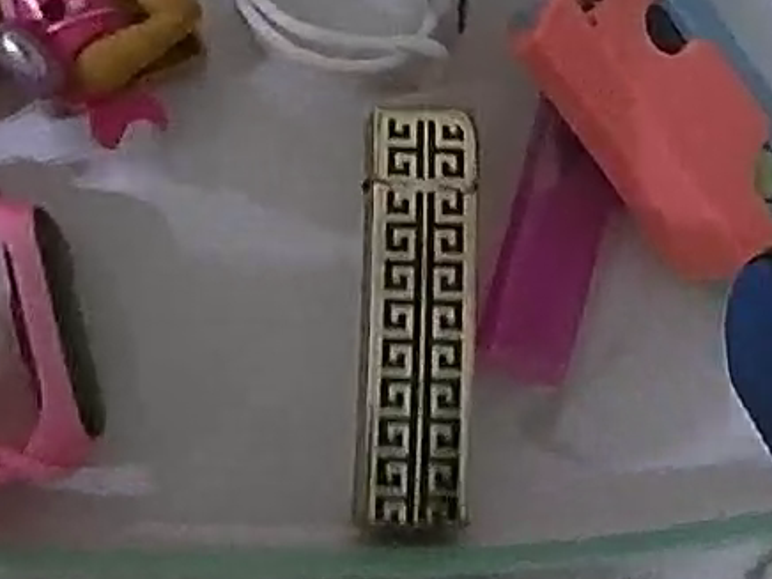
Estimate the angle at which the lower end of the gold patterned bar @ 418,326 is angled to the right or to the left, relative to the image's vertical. 4° left
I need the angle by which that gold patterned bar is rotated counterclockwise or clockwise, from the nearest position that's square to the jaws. 7° CW
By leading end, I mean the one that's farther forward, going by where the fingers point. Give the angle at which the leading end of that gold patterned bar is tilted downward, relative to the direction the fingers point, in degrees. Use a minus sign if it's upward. -48
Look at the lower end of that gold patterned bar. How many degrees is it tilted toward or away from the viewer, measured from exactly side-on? 7° toward
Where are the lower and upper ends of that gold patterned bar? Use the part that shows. 401,543 and 429,106
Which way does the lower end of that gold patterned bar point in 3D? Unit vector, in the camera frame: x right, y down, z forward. (-0.06, 0.99, -0.15)
